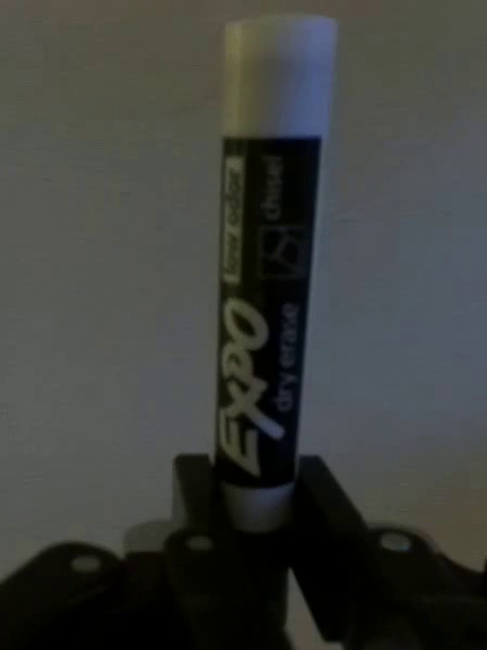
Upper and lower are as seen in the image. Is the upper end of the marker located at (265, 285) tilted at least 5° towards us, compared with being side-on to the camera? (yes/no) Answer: Yes.
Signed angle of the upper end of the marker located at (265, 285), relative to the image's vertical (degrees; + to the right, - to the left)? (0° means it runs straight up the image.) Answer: 3
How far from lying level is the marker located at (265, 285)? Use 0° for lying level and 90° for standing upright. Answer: 5°.
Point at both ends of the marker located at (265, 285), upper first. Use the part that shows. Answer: (281, 16) and (250, 531)
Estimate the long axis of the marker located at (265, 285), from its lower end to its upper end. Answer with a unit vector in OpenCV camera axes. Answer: x=0.04, y=-0.95, z=-0.30
